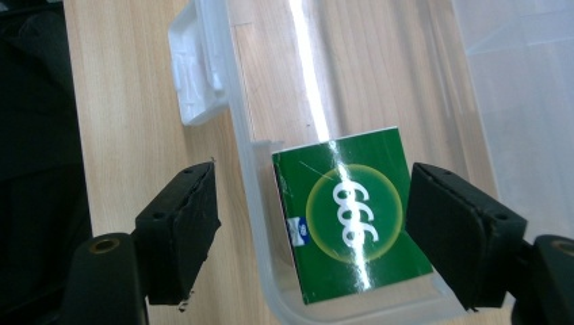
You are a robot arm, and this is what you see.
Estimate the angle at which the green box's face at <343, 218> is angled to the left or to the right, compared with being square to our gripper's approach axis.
3 degrees right
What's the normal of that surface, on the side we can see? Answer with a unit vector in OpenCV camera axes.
[0.06, -0.09, -0.99]
